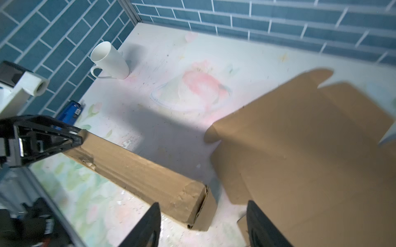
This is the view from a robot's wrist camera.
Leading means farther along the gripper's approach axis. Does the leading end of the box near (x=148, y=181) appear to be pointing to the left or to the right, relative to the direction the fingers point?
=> Left.
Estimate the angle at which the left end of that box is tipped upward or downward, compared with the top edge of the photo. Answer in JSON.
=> {"direction": "up", "degrees": 29}
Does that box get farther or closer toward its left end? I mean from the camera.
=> Farther.
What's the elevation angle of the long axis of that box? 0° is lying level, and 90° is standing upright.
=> 1 degree.
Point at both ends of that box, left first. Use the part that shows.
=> (x=73, y=139) and (x=213, y=217)
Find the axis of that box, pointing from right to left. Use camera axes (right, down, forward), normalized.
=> x=-0.88, y=-0.25, z=0.40
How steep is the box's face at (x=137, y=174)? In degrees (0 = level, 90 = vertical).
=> 20 degrees.
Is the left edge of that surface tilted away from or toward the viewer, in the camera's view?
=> Away.
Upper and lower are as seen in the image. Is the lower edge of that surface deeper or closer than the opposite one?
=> Closer.
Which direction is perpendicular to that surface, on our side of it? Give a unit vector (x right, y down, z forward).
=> x=-0.14, y=-0.68, z=-0.72
